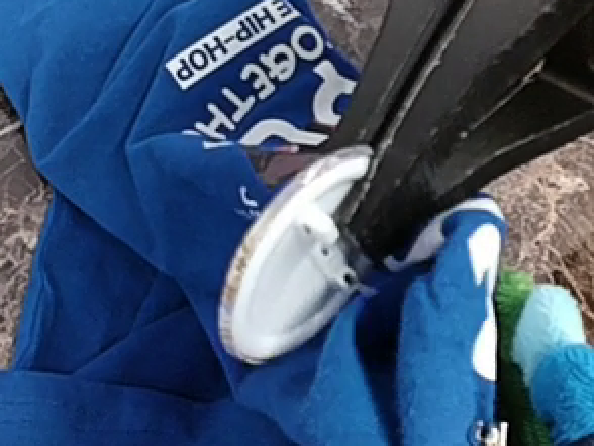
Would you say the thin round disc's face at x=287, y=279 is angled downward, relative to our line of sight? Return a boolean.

true

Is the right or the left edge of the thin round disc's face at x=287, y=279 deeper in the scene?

the right edge

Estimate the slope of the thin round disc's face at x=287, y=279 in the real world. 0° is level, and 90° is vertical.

69°

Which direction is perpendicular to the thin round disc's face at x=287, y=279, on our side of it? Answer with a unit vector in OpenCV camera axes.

[0.60, 0.41, -0.68]

